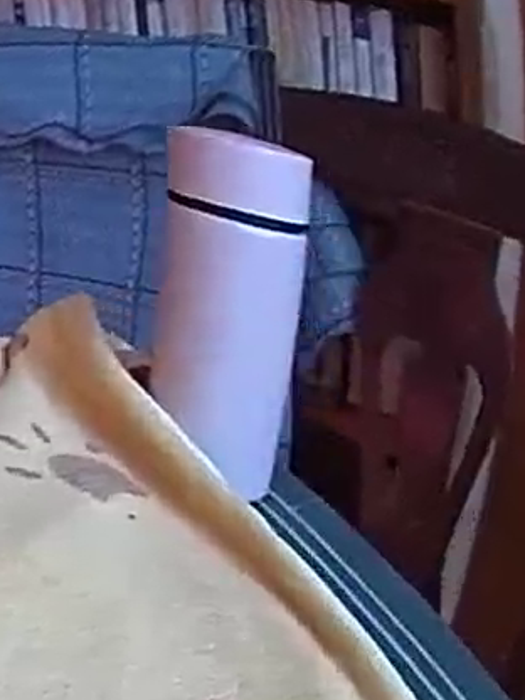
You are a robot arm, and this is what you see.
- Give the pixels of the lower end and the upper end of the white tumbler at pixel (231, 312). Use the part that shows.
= (217, 495) and (229, 129)
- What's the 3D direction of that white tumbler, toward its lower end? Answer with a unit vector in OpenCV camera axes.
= (-0.14, 0.96, 0.25)
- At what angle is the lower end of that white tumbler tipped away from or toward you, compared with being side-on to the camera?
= away by 13 deg
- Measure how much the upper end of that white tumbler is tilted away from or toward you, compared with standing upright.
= 0 deg
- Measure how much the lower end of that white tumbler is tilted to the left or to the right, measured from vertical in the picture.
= left by 2 deg
